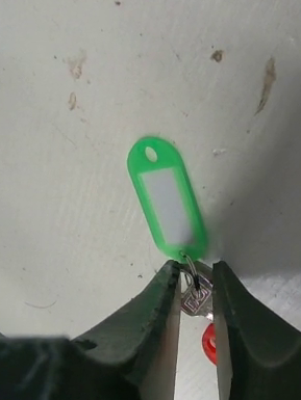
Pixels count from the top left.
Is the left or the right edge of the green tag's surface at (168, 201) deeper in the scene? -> Left
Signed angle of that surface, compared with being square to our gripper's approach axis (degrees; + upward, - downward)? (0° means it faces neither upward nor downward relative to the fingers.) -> 19
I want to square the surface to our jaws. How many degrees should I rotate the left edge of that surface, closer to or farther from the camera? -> Turn it closer to the camera by 25 degrees
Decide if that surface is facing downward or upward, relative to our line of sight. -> Down
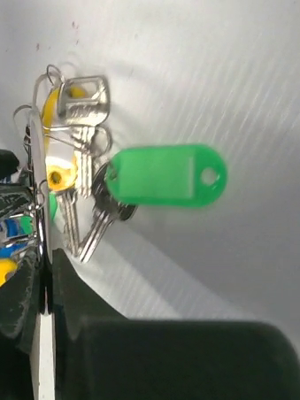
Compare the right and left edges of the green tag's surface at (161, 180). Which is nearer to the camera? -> Right
